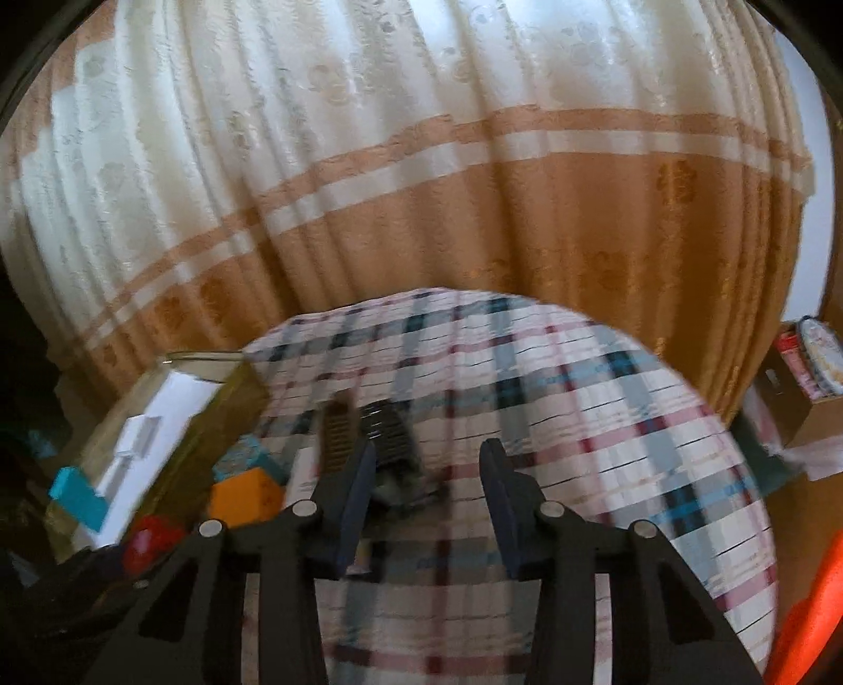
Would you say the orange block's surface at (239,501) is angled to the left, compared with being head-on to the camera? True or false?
true
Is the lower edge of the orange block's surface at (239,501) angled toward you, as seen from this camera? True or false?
true
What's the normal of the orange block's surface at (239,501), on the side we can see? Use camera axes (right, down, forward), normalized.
[-0.27, -0.80, -0.53]
